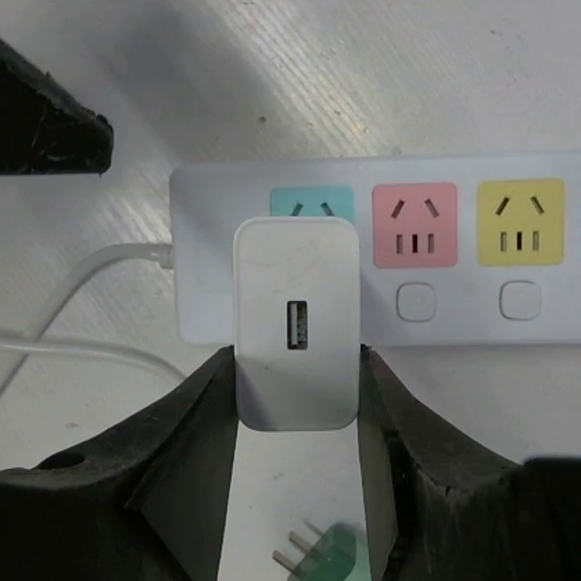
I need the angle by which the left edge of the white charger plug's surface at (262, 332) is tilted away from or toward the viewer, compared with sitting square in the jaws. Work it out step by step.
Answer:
Normal (right, down, forward): x=-0.02, y=0.11, z=-0.99
Line between the fingertips: x=1.00, y=0.00, z=-0.06
Result: 2° toward the viewer
